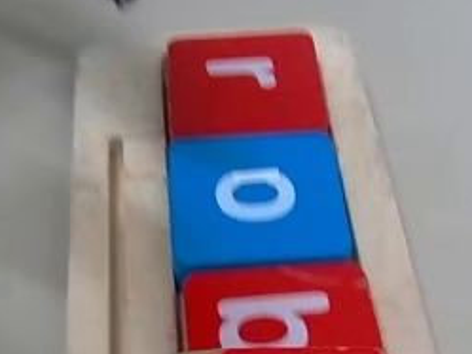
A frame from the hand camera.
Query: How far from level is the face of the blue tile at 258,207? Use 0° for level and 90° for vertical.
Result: 0°
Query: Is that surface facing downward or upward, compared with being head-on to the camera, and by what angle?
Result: 44° upward
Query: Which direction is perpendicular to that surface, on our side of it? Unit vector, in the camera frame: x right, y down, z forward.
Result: (0.00, -0.72, -0.70)
